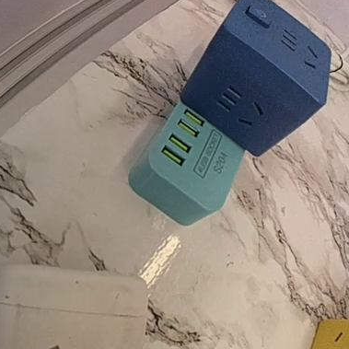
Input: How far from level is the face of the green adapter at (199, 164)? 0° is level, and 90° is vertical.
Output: 1 degree.
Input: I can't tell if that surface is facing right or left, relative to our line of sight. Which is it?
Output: Right.
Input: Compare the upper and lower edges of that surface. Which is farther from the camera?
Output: Upper.
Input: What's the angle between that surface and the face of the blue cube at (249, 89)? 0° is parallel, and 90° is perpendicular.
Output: 90 degrees.
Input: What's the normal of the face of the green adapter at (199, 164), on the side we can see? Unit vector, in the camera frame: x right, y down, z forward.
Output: (0.41, -0.36, -0.84)
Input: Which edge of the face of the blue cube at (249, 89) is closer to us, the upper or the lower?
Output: Upper.
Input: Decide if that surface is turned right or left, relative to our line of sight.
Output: Left.
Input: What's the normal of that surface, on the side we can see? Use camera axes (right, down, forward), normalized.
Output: (-0.45, 0.73, -0.52)
